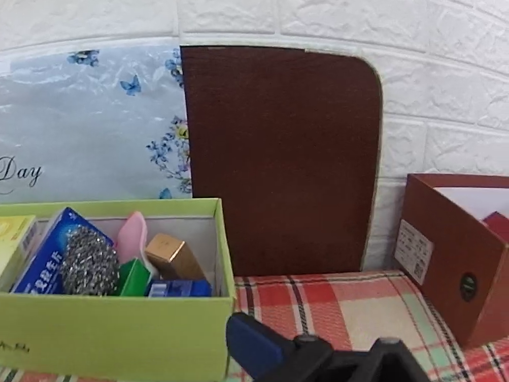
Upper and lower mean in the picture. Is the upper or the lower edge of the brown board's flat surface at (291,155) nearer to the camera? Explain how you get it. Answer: Normal (right, down, forward): (0.17, 0.31, -0.94)
Result: Upper.
